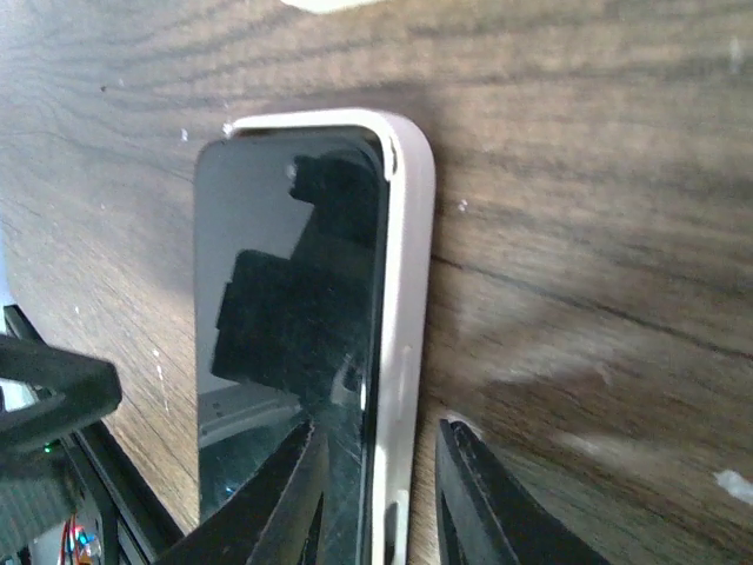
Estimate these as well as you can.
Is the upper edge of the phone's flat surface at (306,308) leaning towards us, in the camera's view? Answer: Yes.
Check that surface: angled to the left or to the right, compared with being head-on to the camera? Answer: Left.
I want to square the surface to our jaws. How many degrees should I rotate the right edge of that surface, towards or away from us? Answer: Turn it away from us by 40 deg.
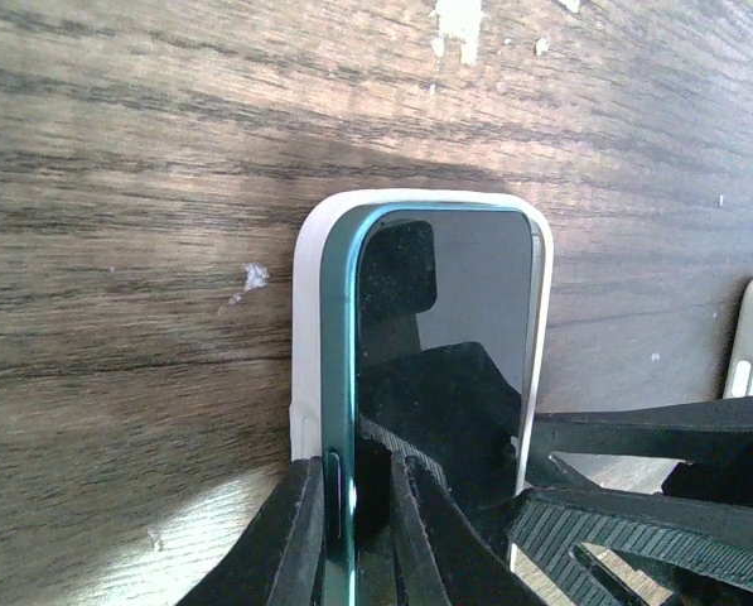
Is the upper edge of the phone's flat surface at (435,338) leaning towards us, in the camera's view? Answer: Yes.
